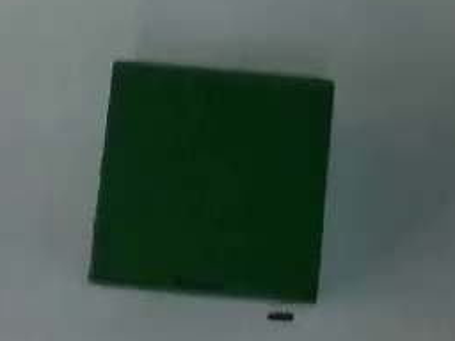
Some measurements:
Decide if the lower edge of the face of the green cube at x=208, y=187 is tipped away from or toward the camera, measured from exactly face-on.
Toward.
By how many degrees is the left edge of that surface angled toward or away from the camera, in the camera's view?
Away by 3 deg.
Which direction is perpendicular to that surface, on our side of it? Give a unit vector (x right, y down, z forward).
[-0.04, -0.16, -0.99]
